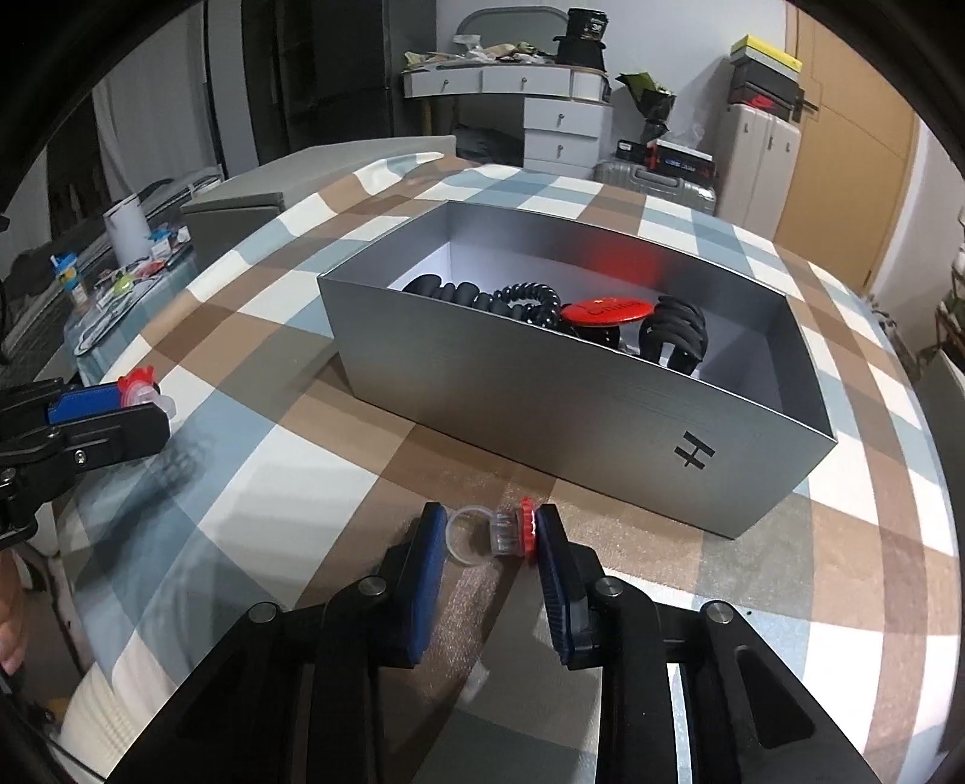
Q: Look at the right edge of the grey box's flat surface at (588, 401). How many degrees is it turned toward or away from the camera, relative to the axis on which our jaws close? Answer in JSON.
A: {"direction": "toward", "degrees": 25}
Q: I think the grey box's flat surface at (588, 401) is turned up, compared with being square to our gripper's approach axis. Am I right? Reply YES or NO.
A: NO
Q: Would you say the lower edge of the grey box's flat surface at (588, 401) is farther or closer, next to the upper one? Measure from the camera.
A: Farther
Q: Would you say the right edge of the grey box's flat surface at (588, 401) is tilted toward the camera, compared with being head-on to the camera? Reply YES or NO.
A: YES
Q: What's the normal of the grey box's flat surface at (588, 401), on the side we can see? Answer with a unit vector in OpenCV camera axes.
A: [-0.44, 0.64, -0.63]
